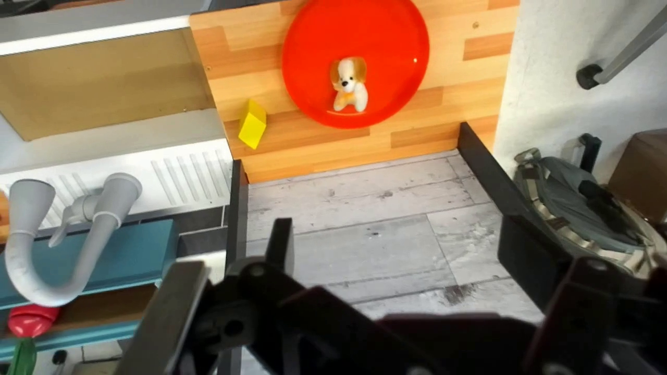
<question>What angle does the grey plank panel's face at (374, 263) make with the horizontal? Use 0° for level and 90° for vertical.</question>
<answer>86°</answer>
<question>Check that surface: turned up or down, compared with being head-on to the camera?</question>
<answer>Up</answer>
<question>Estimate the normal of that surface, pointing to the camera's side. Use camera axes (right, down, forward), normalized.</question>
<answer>[-0.14, -0.74, -0.65]</answer>
